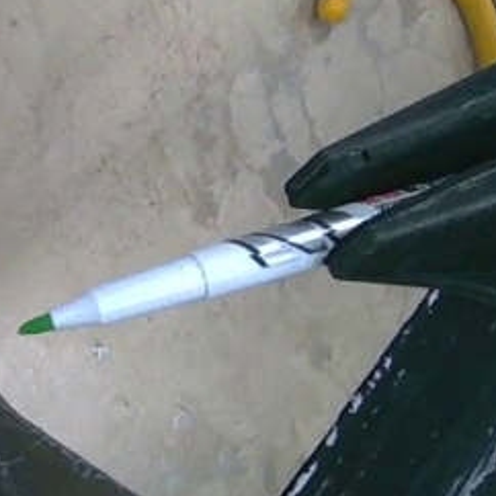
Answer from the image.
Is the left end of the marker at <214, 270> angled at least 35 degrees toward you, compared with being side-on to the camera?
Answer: no
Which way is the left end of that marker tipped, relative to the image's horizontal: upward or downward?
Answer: down
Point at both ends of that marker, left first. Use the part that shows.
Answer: <22, 336> and <435, 193>
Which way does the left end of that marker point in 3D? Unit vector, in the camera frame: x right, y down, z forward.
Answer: x=-0.90, y=0.34, z=-0.27
